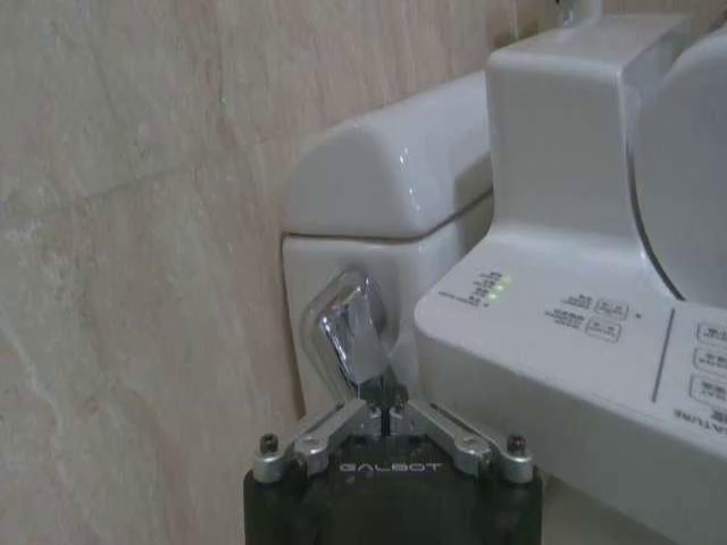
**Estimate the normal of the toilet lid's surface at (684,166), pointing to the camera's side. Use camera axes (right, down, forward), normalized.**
(-0.72, 0.33, -0.61)

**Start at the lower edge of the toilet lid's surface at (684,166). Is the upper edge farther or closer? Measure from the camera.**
Closer.

